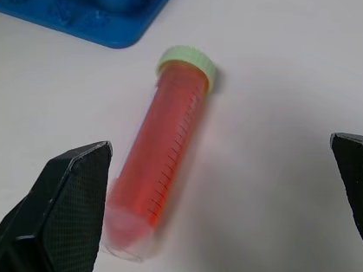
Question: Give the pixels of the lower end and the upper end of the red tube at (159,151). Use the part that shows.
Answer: (118,256) and (198,50)

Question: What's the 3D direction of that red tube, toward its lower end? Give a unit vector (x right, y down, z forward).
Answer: (-0.30, 0.82, -0.49)

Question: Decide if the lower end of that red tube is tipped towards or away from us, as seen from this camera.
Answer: Towards.

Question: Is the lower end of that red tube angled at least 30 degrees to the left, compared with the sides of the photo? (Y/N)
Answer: N

